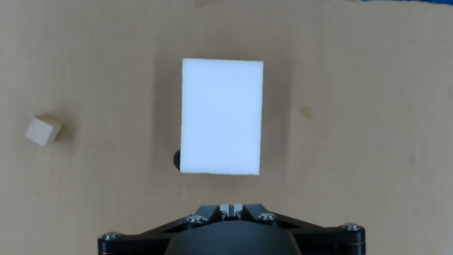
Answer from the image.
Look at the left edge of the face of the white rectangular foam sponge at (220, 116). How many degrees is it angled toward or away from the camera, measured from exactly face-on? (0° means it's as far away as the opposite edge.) Toward by 3 degrees.
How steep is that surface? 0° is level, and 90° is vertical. 3 degrees.
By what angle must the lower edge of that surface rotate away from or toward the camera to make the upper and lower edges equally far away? Turn it toward the camera by 7 degrees.
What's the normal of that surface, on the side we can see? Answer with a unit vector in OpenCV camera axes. [0.06, 0.14, -0.99]
